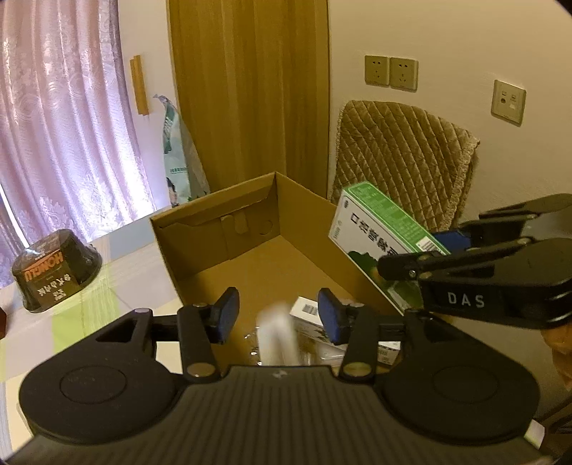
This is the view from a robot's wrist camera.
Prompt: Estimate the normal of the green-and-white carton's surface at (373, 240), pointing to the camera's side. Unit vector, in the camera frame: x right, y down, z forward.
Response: [-0.82, 0.30, -0.49]

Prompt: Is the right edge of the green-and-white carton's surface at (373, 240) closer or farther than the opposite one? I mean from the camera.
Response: Closer.

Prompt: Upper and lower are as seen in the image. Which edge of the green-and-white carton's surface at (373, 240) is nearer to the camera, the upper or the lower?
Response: Upper.

